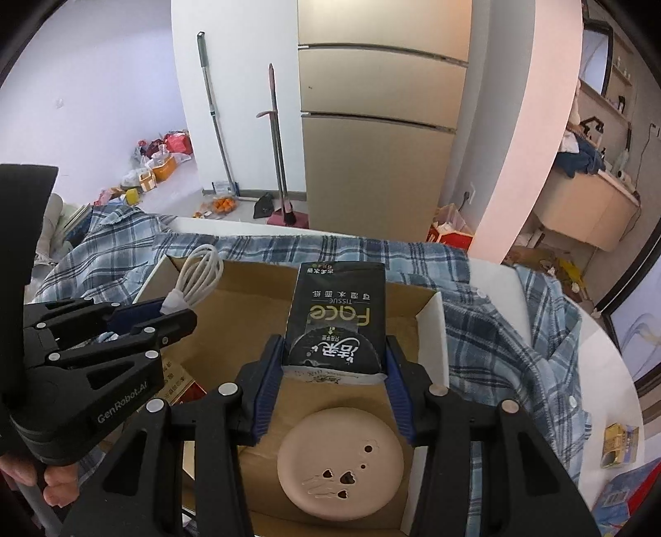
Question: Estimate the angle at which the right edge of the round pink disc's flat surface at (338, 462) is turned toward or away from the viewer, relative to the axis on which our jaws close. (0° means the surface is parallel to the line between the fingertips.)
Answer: 1° away

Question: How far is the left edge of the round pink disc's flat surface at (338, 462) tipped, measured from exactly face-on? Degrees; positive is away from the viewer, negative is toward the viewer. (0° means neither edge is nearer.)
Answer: -3

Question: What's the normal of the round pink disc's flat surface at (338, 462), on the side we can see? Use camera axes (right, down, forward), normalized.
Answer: x=0.02, y=-0.63, z=-0.77

